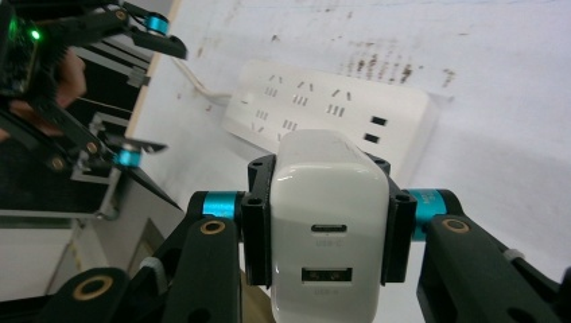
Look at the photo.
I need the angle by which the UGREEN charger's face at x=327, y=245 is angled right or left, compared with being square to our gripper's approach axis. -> 1 degree left
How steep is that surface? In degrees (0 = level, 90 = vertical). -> 46 degrees
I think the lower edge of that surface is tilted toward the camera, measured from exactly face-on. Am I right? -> no
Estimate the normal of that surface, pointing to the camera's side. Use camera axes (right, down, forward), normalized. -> x=-0.02, y=0.25, z=-0.97
